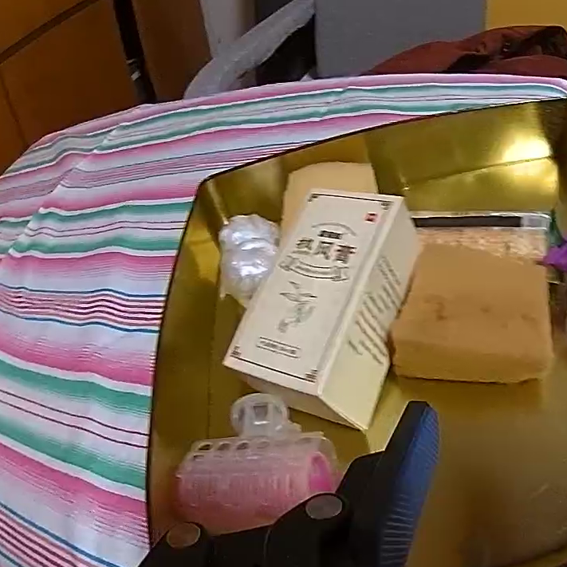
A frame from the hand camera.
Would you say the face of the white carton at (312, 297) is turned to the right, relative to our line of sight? nope
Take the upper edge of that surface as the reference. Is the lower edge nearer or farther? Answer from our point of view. nearer
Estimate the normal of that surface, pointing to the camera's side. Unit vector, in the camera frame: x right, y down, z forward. x=-0.43, y=-0.51, z=-0.74
